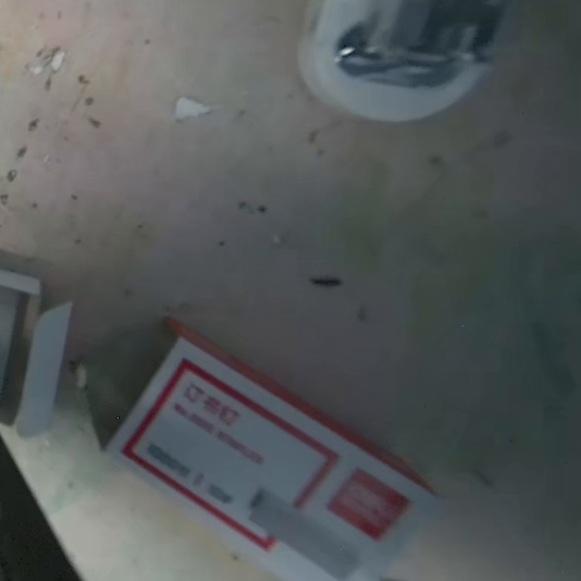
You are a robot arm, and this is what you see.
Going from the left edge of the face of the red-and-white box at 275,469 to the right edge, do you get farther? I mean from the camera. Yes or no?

yes

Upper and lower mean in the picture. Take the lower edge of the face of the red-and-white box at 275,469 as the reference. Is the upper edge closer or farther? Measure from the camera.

closer

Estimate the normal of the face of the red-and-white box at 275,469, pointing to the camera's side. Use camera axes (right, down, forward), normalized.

[0.37, 0.29, -0.88]

